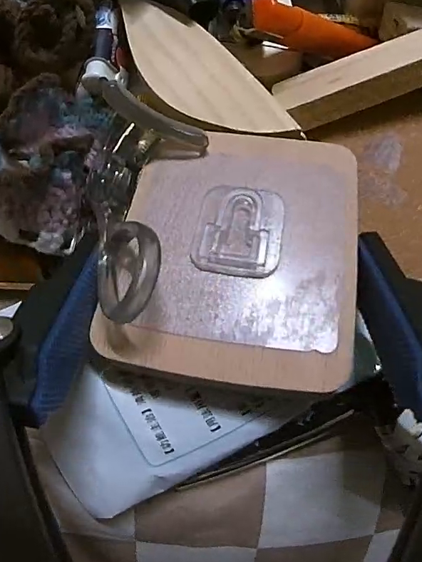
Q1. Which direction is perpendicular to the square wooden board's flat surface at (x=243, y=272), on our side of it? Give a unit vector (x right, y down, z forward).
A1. x=-0.05, y=-0.38, z=-0.92

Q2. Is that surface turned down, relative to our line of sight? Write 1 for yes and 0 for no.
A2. 0

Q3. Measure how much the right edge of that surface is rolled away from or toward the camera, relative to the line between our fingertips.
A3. Toward by 2 degrees

